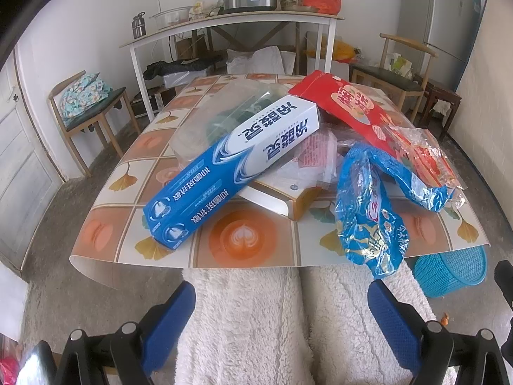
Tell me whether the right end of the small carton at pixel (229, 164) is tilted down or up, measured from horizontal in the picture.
Up

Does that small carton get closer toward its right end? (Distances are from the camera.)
No

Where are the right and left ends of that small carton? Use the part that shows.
(314, 103) and (152, 236)

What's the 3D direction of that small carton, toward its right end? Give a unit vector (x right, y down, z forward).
[0.75, -0.65, 0.16]

